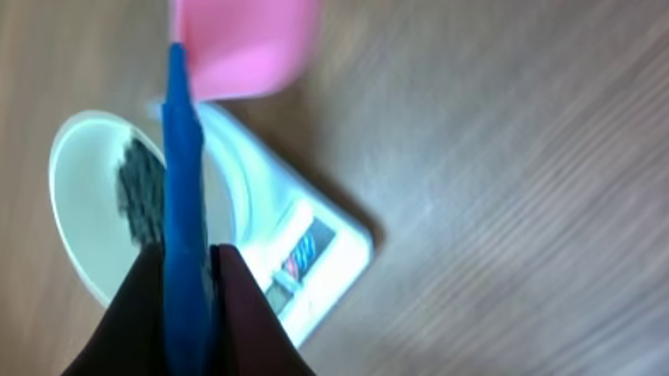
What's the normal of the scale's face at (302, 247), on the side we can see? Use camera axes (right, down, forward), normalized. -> x=-0.38, y=0.42, z=-0.83
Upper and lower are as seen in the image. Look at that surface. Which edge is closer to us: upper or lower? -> The upper edge.
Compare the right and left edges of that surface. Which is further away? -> The left edge.
